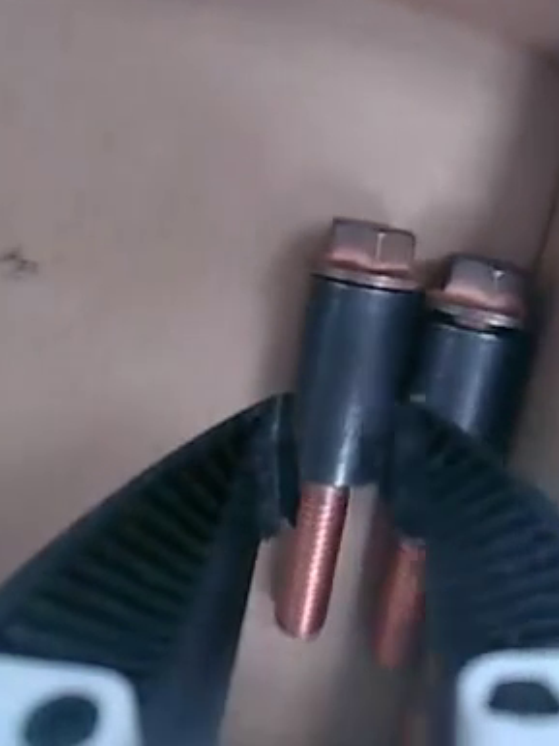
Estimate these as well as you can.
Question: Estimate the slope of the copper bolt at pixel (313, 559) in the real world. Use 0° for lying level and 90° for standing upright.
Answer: 7°

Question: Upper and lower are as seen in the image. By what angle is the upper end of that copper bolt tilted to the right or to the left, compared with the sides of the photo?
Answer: right by 13°

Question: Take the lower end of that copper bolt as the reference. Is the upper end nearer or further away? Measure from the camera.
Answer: nearer

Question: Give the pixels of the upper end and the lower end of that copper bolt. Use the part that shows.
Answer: (329, 486) and (295, 637)

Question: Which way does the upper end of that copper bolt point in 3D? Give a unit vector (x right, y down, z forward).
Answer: x=0.19, y=-0.93, z=-0.32

